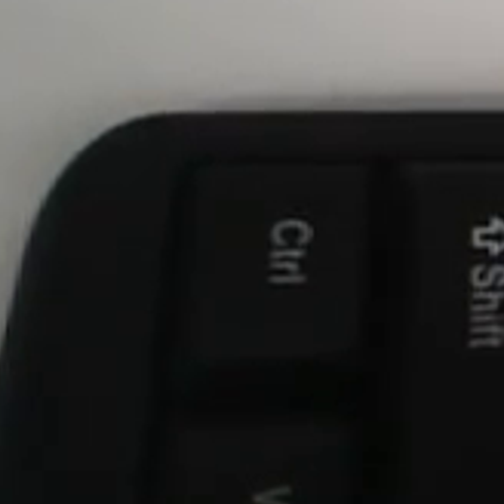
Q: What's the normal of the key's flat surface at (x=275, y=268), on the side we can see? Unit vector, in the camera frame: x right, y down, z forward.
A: x=-0.29, y=-0.37, z=-0.88
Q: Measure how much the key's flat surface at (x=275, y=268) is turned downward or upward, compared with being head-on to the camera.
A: 22° up.
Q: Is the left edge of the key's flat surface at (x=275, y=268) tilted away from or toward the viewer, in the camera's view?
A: Away.
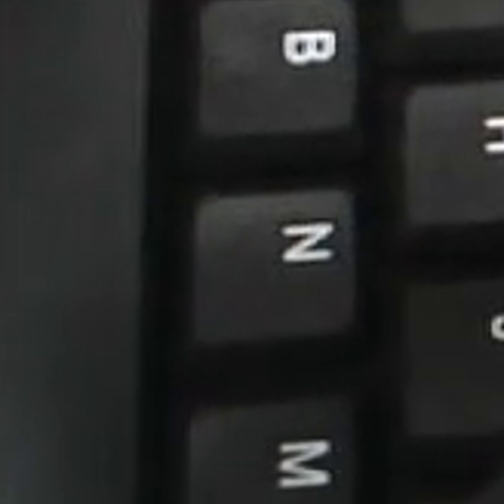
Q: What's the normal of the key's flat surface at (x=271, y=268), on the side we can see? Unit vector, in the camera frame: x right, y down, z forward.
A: x=-0.23, y=-0.10, z=-0.97
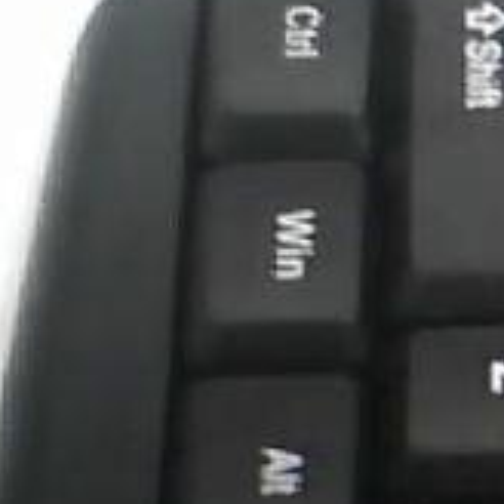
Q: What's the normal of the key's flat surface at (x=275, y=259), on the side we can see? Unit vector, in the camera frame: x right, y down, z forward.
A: x=-0.29, y=-0.54, z=-0.79
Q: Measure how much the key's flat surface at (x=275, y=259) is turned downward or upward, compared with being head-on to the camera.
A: 34° up.
